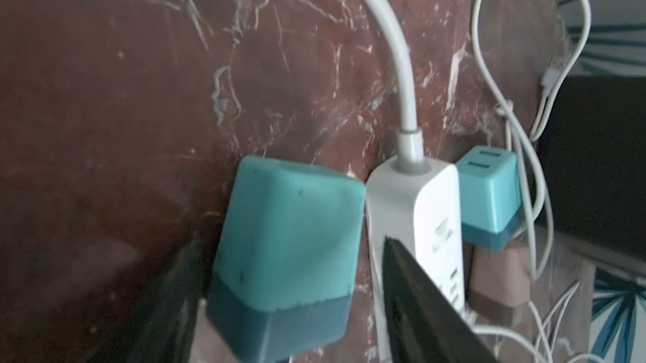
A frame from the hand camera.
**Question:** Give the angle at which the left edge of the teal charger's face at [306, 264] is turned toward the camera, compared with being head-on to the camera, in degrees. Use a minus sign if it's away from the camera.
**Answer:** 45

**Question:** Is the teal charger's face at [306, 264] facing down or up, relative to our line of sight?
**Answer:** Down

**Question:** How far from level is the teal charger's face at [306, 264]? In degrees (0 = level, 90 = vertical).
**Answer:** 3°

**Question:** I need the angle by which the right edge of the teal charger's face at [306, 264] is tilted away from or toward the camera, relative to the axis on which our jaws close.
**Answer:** Away by 38°

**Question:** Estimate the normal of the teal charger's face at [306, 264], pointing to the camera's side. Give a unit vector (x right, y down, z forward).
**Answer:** x=0.69, y=0.22, z=-0.69

